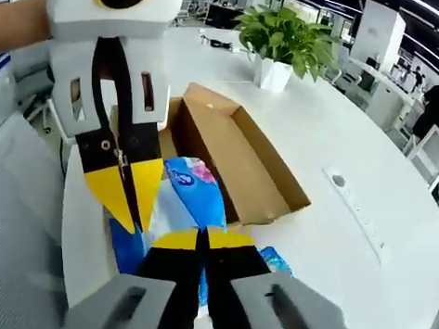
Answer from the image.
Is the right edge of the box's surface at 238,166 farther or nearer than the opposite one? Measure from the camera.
farther

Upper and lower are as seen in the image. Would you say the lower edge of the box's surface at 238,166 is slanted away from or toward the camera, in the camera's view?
toward

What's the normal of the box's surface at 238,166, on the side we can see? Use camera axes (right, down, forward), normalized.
(0.59, -0.65, -0.49)

